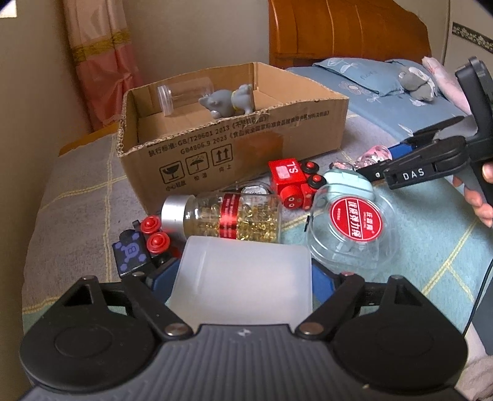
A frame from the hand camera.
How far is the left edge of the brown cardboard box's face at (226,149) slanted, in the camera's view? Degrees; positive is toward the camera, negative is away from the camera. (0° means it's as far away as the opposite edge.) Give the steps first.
Normal (right, down, forward): [0.44, 0.63, -0.64]
Result: 25
